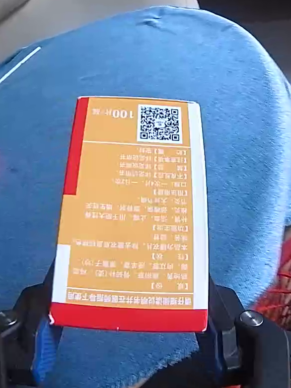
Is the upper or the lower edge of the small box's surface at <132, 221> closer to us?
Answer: Lower
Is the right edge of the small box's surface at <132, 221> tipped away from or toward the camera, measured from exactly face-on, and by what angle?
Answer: 1 deg away
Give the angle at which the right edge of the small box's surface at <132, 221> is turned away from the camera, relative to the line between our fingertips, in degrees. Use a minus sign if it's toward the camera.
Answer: 0
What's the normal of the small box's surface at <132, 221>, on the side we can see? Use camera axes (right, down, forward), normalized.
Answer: [0.06, -0.36, -0.93]
